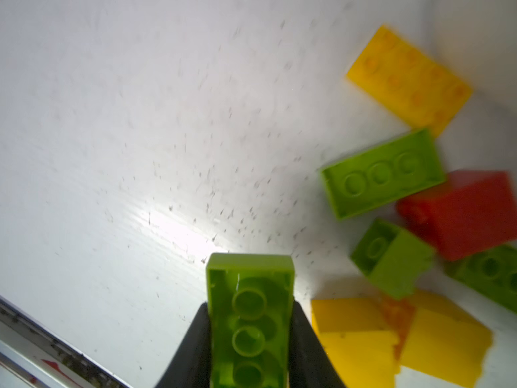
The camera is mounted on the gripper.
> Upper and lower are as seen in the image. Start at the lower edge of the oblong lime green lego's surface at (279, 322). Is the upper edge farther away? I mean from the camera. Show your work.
Normal (right, down, forward): x=0.01, y=0.09, z=-1.00
Result: no
